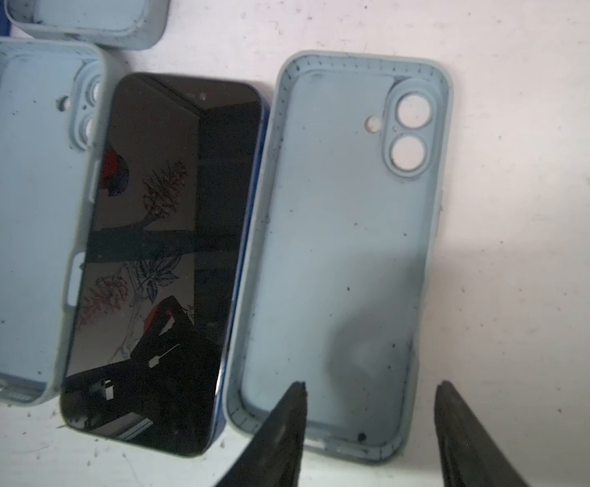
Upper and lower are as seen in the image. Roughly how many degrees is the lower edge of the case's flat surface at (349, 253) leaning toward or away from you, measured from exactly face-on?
Toward me by 2 degrees.
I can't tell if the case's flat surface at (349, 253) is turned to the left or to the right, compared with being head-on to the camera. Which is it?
To the left.
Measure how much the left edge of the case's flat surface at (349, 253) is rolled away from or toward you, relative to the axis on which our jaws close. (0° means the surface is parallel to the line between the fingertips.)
Away from me by 4 degrees.
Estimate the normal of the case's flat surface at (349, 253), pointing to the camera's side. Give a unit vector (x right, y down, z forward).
x=-0.33, y=-0.06, z=-0.94
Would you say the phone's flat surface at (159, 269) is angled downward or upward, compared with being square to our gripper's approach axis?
Upward.
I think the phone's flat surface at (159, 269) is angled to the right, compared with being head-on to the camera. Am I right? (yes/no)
No.
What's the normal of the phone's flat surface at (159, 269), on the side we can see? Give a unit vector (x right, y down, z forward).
x=-0.35, y=-0.05, z=-0.93
